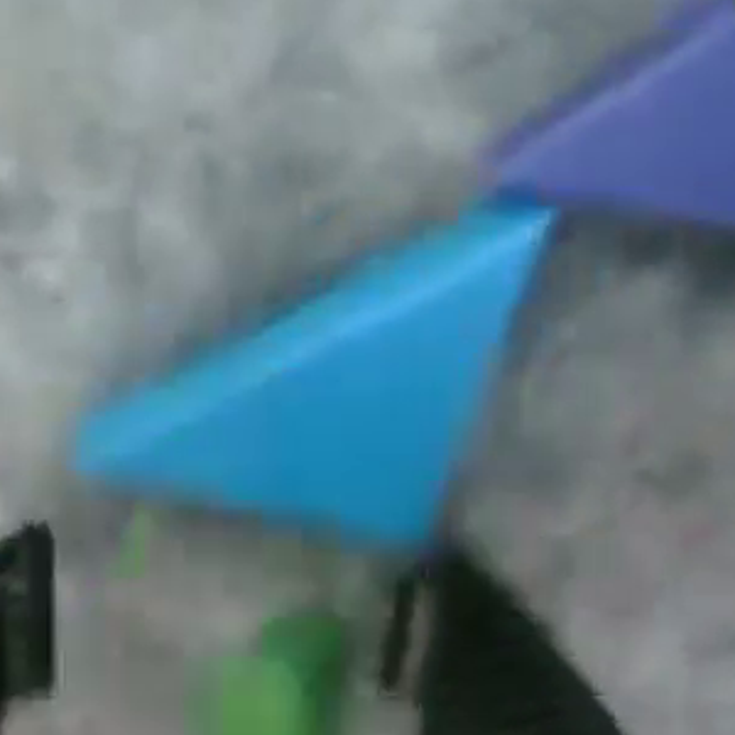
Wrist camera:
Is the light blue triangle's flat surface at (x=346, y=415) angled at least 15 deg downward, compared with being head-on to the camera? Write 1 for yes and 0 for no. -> 1
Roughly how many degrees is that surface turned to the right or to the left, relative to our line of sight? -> Right by 1 deg.
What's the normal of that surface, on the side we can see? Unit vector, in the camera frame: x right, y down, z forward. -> [0.03, 0.54, -0.84]
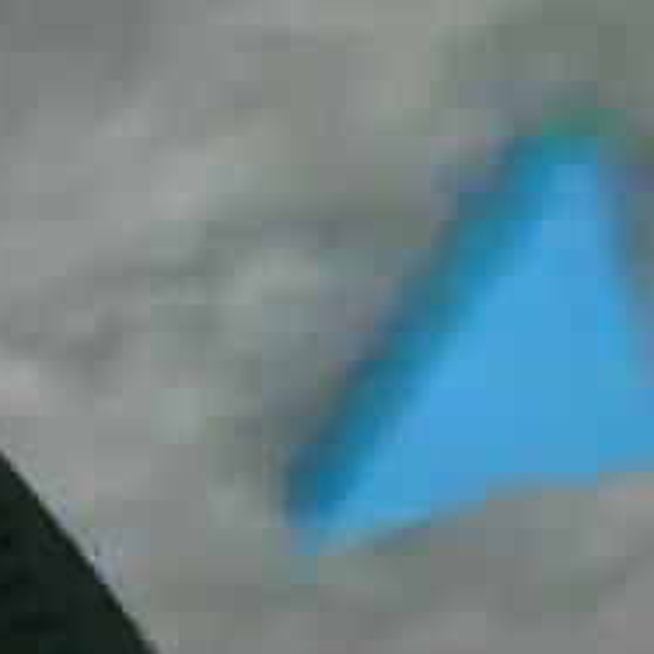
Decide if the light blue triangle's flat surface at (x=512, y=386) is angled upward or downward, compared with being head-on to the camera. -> Down.
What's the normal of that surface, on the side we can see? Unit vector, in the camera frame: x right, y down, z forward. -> [0.36, 0.65, -0.67]
